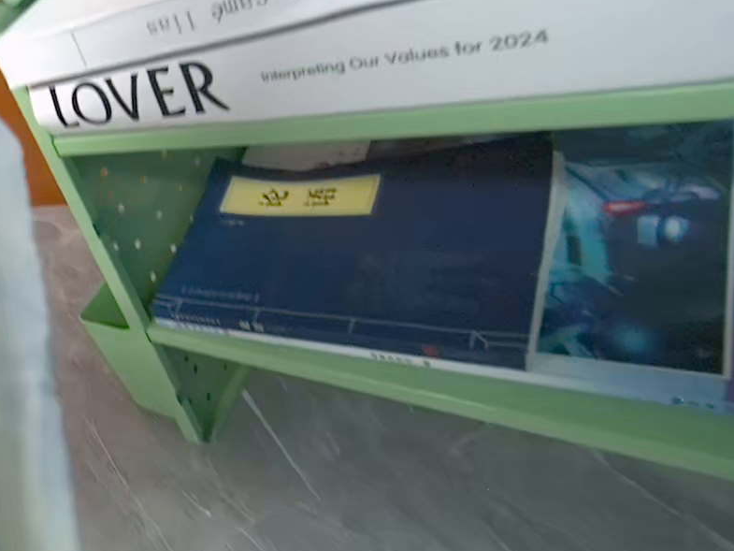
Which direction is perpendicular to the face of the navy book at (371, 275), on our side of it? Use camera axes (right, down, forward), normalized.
x=-0.22, y=-0.67, z=-0.71
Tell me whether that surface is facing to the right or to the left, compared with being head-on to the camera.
to the left
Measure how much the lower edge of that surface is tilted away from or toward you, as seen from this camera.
44 degrees toward me
